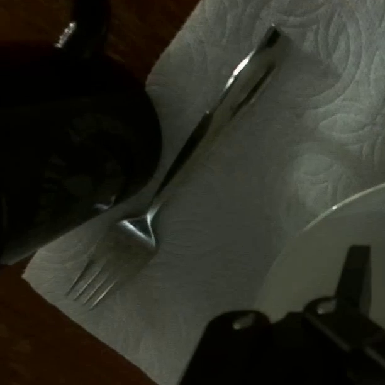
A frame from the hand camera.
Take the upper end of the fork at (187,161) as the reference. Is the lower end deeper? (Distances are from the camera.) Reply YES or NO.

YES

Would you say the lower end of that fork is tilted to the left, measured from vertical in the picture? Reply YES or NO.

YES

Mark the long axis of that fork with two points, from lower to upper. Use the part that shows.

(83,305) and (280,31)

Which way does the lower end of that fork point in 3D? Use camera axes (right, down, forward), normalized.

[-0.49, 0.73, 0.48]

